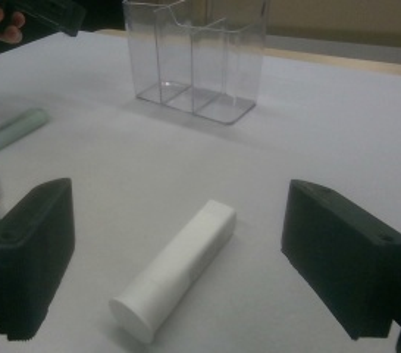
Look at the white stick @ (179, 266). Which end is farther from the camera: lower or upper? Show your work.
Ends: upper (231, 207); lower (123, 330)
Axis, lower to upper (right, down, forward): (0.52, -0.48, 0.70)
Result: Upper.
